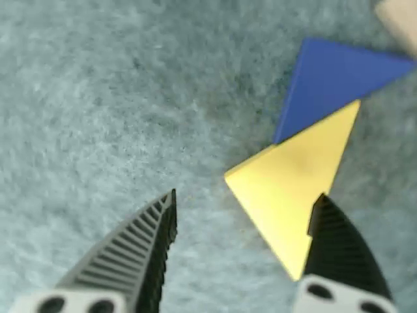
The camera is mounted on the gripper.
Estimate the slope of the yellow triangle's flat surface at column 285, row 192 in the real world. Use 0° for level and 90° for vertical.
2°.
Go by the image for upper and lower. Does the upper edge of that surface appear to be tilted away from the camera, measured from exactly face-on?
No.
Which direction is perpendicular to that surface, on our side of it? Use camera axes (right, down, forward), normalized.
[-0.13, 0.22, -0.97]
